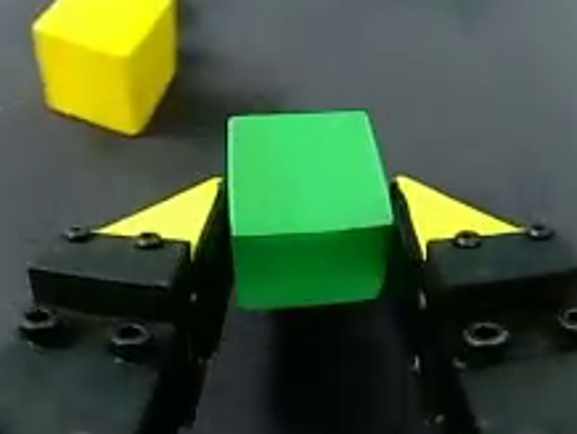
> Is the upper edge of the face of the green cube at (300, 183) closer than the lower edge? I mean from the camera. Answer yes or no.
No
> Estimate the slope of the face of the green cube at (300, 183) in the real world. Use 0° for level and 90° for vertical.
7 deg
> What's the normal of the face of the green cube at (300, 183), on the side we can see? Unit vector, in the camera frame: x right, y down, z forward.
(0.02, -0.62, -0.79)
